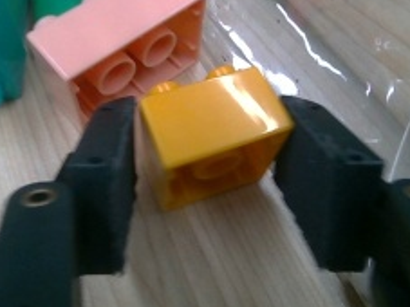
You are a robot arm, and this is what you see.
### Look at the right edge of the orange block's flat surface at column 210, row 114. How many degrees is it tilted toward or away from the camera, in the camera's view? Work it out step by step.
Normal (right, down, forward): [0.12, -0.42, -0.90]
Result: away from the camera by 9°

